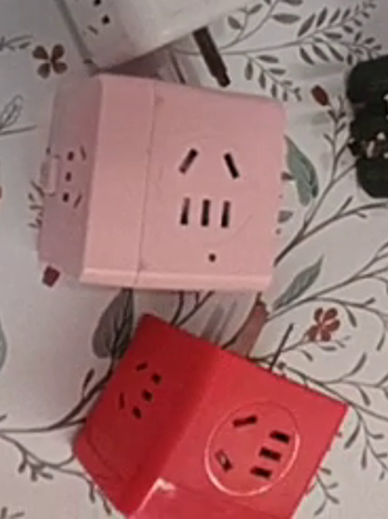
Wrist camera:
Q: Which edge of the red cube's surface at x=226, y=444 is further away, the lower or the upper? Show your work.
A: Normal (right, down, forward): [0.41, 0.10, -0.91]
Result: lower
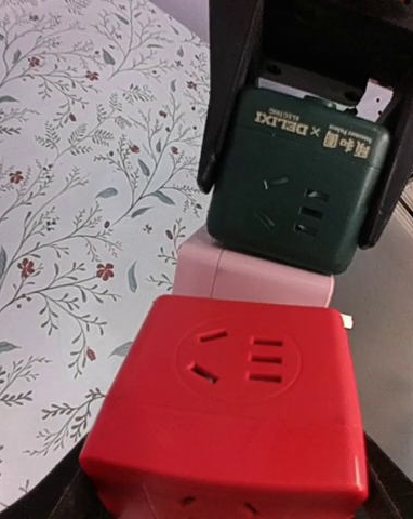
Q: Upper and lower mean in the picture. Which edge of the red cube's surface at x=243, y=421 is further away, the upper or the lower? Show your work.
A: Normal (right, down, forward): [-0.02, -0.86, -0.51]
Result: upper
